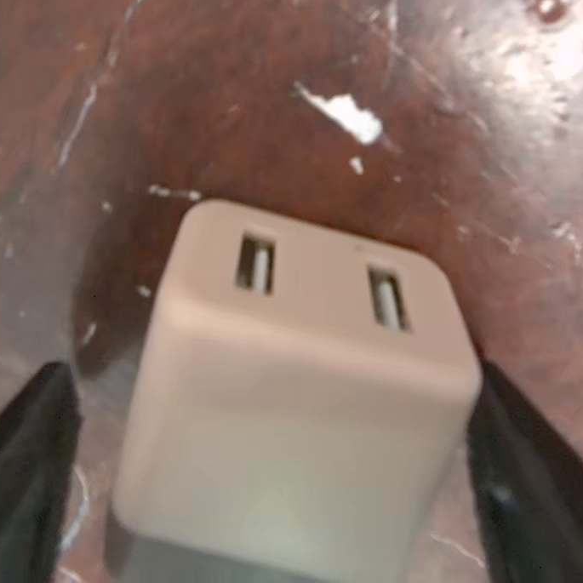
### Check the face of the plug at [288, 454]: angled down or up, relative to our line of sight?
down

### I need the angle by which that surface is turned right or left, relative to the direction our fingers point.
1 degree left

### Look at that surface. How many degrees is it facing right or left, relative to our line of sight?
2 degrees right

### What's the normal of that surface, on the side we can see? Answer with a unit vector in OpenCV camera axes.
(0.03, 0.55, -0.83)

